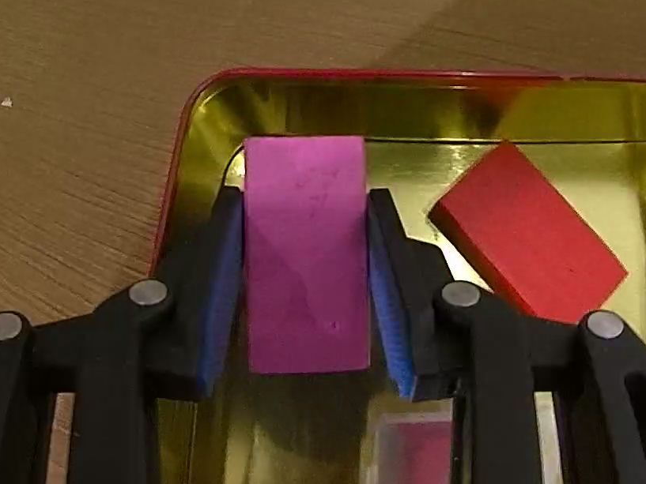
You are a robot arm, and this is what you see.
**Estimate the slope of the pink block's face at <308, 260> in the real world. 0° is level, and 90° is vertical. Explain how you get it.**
Normal (right, down, forward): x=0.05, y=0.03, z=-1.00
Up: x=-0.09, y=-0.15, z=-0.98
Result: 13 degrees

